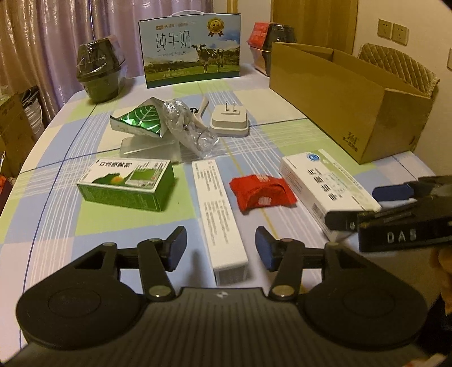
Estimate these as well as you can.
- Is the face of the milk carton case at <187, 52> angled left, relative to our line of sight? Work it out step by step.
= Normal (right, down, forward): [0.30, 0.67, -0.68]
Result: No.
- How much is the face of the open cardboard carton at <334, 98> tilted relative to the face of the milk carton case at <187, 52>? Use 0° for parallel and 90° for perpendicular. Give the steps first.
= Normal (right, down, forward): [-0.96, 0.22, -0.19]
Other normal: [0.30, 0.67, -0.68]
Result: 90 degrees.
